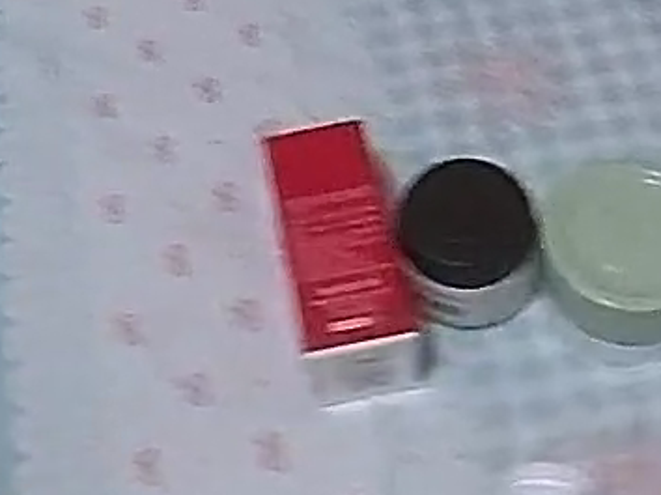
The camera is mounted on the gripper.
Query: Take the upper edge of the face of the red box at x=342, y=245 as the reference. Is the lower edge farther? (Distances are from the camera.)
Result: No.
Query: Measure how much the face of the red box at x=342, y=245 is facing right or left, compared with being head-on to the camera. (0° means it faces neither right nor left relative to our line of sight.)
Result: 7° left.
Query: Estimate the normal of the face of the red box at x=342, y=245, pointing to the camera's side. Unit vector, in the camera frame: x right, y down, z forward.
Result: [-0.12, -0.53, -0.84]
